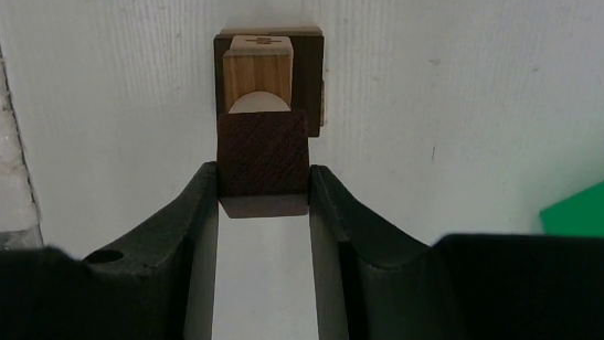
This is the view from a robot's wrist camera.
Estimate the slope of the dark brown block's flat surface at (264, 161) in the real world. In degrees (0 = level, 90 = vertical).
40 degrees

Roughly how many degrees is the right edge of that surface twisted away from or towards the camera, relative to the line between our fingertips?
2 degrees towards

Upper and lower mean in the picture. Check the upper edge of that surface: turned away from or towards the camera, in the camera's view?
away

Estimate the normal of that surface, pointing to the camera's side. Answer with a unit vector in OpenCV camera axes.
[0.03, -0.22, -0.97]

